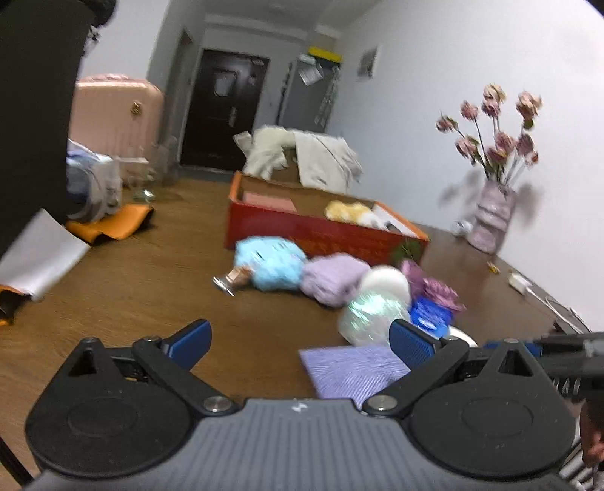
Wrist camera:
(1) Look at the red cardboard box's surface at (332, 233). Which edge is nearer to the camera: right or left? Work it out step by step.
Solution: Normal (right, down, forward): (0.15, 0.46, -0.88)
Result: left
